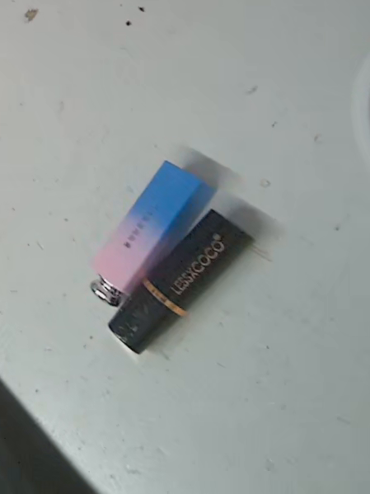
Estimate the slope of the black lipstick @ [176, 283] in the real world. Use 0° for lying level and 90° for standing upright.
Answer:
1 degree.
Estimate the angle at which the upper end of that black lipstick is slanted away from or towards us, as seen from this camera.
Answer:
Towards us by 6 degrees.
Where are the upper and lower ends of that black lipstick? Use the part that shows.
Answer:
[234, 222] and [121, 341]
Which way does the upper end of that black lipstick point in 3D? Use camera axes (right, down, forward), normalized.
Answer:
x=0.64, y=-0.77, z=-0.05
